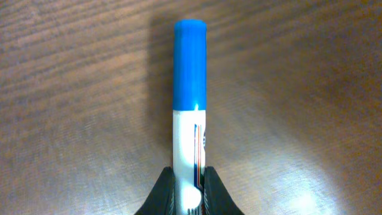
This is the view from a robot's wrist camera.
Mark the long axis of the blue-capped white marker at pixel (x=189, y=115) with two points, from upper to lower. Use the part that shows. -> (x=191, y=20) and (x=188, y=214)
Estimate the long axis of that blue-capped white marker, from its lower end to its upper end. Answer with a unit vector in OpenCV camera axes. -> (0.02, -1.00, -0.03)
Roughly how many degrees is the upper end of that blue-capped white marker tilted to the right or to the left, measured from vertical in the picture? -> Right by 1°.
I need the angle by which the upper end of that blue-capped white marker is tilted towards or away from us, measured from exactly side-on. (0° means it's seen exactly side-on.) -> Towards by 5°.
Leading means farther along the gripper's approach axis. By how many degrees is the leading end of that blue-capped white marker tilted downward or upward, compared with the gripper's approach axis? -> Up by 66°.
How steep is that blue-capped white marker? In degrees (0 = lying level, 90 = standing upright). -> 4°.
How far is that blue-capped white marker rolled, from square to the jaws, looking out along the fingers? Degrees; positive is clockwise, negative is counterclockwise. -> 0
